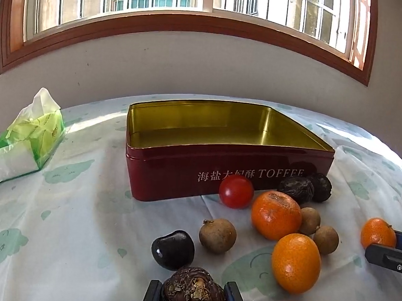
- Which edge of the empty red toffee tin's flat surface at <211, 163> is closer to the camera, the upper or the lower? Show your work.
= Normal (right, down, forward): x=0.27, y=0.40, z=-0.88
Result: upper
